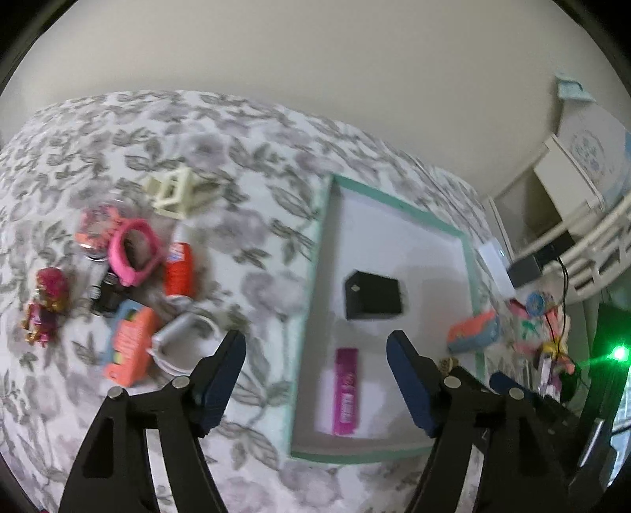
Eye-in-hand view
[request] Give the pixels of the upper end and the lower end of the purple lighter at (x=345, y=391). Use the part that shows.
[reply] (x=345, y=348) and (x=345, y=435)
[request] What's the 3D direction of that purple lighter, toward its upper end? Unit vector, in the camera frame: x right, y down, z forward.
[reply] x=0.01, y=-0.87, z=0.48
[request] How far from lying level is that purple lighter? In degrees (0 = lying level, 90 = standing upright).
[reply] 0°.
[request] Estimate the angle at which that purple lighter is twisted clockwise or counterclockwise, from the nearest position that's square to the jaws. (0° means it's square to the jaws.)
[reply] 1° clockwise.
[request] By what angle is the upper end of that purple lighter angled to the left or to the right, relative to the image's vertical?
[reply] 0°.
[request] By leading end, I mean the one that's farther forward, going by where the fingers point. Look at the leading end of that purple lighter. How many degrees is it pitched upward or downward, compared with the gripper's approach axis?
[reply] 49° upward.
